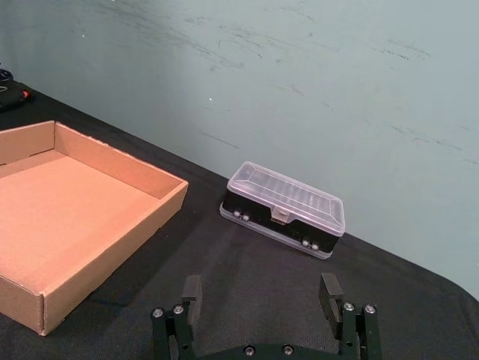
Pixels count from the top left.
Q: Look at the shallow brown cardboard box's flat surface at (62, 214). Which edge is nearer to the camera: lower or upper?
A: lower
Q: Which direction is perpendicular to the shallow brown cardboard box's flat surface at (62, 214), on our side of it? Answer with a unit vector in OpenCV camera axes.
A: x=0.31, y=-0.85, z=-0.43
